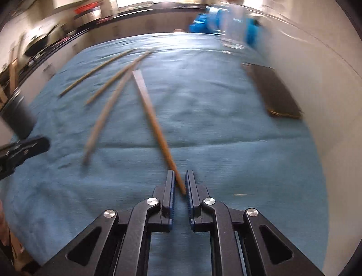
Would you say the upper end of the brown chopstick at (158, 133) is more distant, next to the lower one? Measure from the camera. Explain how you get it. Ends: upper (135, 70); lower (184, 194)
Axis, lower to upper (right, down, forward): (-0.39, -0.76, 0.52)
Result: yes
